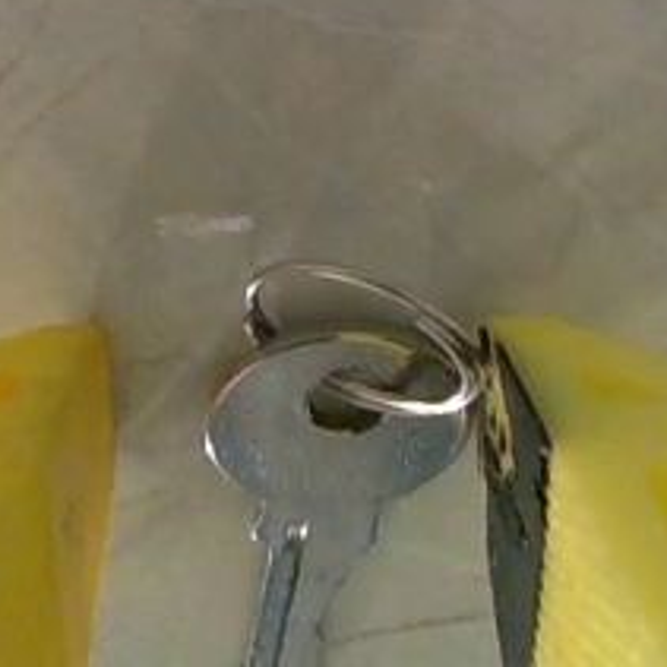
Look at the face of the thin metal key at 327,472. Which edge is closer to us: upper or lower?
The upper edge
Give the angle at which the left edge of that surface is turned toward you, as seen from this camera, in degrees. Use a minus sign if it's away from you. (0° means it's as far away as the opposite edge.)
2
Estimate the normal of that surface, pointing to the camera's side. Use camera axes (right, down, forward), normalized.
x=0.03, y=0.67, z=-0.74
